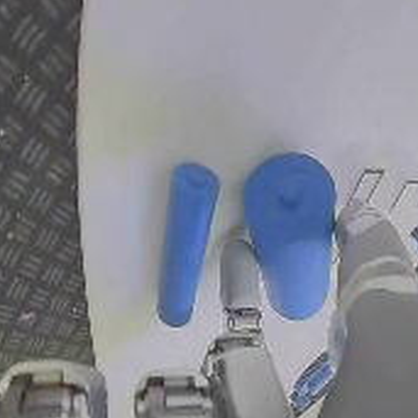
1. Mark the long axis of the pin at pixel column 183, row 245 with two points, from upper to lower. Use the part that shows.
column 196, row 163 and column 173, row 326
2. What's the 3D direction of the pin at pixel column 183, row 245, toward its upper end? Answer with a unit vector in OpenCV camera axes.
(0.20, -0.83, -0.52)
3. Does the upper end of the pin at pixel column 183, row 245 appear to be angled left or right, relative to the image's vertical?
right
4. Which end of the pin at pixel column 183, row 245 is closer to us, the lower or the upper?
the upper end
